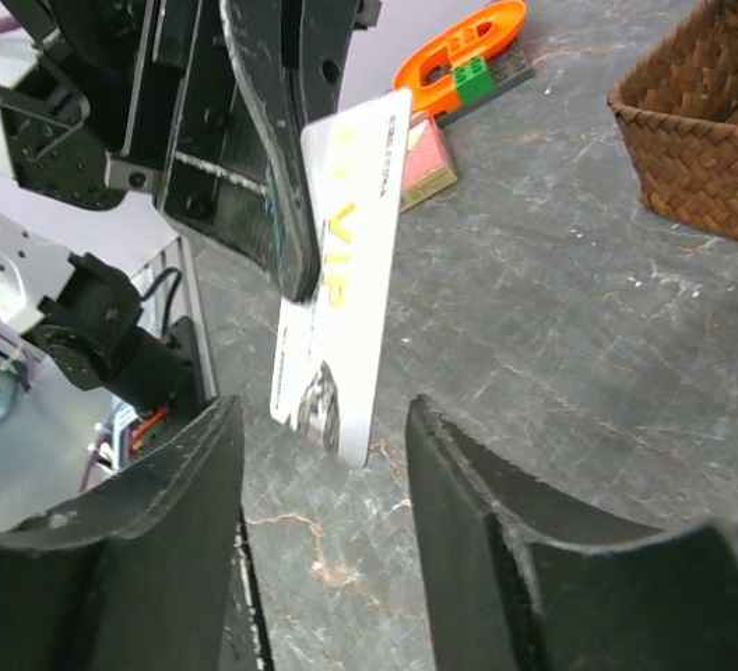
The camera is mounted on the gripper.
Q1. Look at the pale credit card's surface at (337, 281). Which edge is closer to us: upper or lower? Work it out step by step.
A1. Normal (right, down, forward): x=-0.81, y=-0.07, z=-0.58
Result: the lower edge

